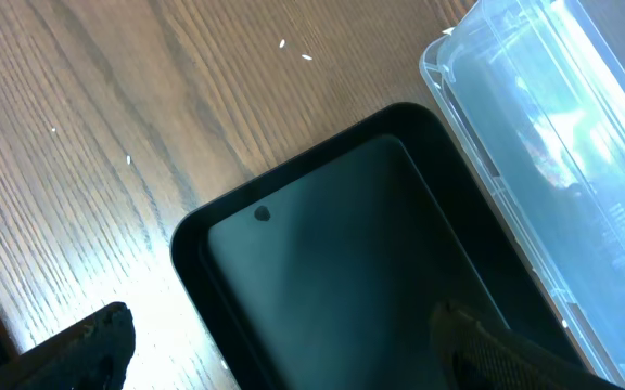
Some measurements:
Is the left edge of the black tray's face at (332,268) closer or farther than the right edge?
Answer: Closer.
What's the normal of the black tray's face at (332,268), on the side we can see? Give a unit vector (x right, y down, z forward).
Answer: [0.15, -0.09, -0.99]
